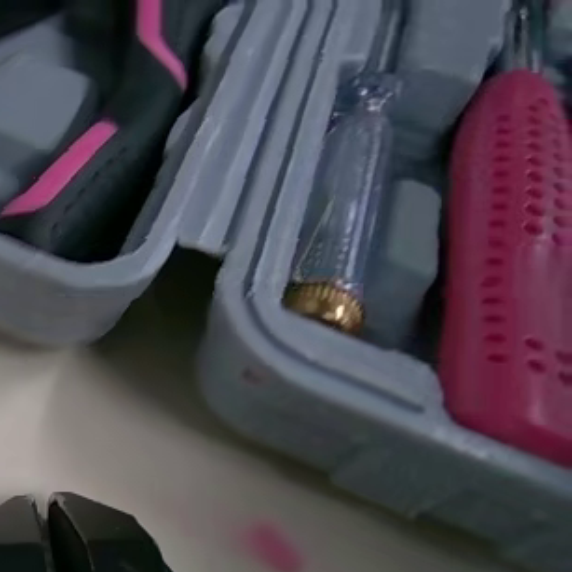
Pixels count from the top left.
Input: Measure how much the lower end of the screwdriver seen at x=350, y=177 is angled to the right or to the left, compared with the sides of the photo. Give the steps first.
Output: Ends: lower x=316, y=328; upper x=390, y=0
Result: to the left by 13 degrees
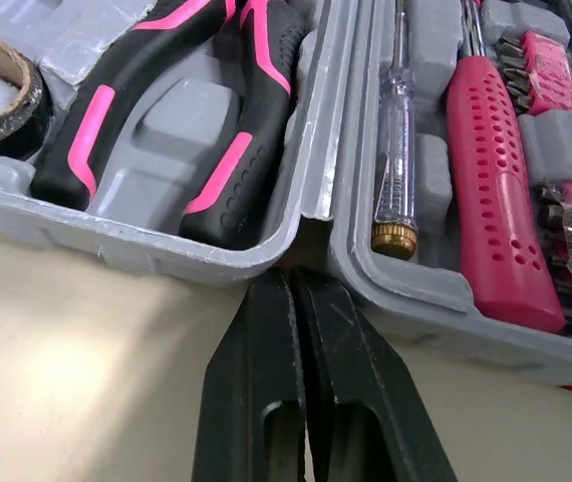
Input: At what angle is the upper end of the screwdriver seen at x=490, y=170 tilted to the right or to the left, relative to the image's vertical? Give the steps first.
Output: Ends: upper x=462, y=0; lower x=515, y=332
Result: to the left by 9 degrees
